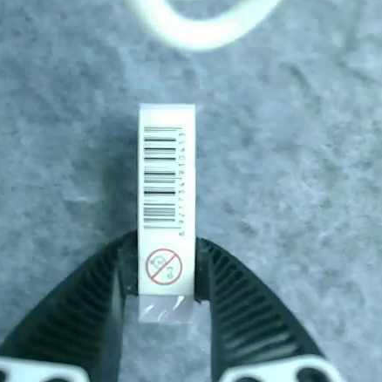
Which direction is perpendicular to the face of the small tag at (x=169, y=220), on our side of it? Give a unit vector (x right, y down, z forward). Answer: x=0.05, y=0.24, z=-0.97
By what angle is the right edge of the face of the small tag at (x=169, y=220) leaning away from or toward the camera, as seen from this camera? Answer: 0 degrees.
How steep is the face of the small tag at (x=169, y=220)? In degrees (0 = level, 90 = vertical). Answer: 4 degrees.
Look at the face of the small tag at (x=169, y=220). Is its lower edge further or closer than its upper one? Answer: Further.
